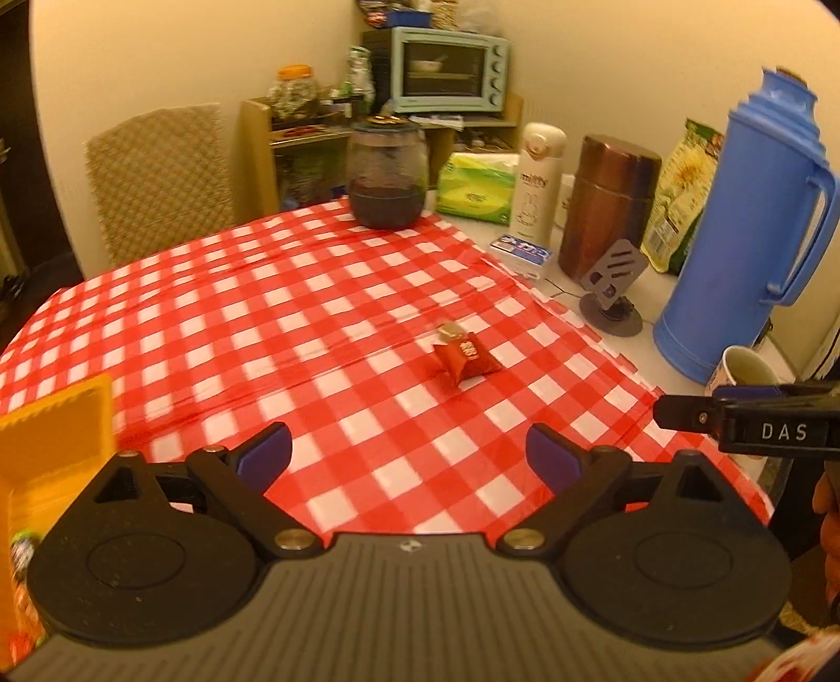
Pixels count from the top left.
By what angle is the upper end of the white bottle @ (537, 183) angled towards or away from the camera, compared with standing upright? 0 deg.
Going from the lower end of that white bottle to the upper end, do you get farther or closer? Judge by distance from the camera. Closer.
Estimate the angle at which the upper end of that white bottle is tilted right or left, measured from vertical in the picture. 6 deg right.
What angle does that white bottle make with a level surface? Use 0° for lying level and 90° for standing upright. 87 deg.
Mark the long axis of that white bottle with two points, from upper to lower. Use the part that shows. (542, 123) and (529, 243)
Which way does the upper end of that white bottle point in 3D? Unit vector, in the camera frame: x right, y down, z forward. x=-0.01, y=-0.75, z=-0.66
